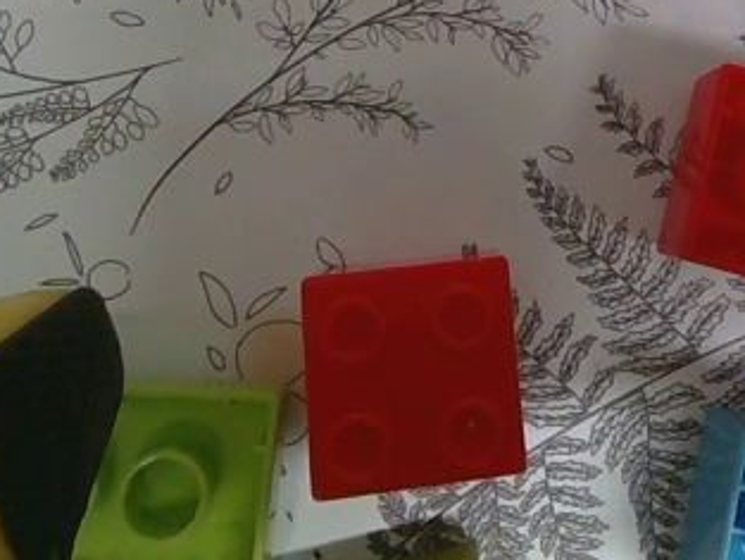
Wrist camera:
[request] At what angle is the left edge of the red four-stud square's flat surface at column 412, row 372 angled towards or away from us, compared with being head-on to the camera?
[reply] 0 degrees.
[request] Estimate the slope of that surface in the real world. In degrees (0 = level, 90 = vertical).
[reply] 4 degrees.
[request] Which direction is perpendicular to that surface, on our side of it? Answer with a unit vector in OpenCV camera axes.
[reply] x=-0.05, y=0.01, z=-1.00
